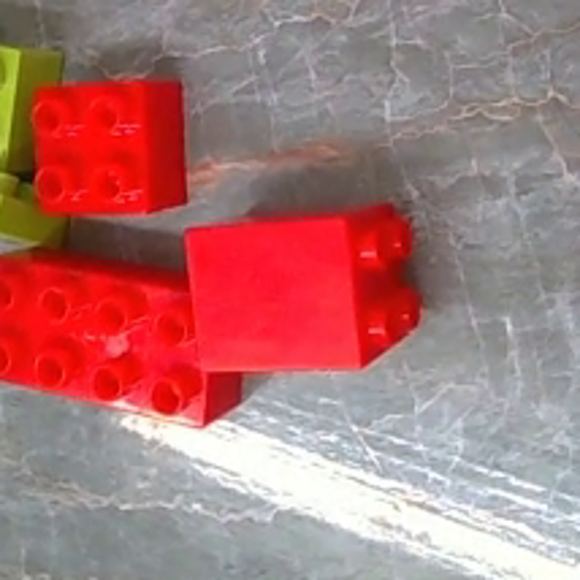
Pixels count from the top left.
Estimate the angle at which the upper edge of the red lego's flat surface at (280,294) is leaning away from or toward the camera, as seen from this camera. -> Toward by 12°.
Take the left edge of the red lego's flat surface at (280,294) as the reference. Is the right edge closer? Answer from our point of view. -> Yes.
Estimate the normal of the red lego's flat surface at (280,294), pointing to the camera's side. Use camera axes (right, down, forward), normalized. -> (-0.39, 0.18, -0.90)
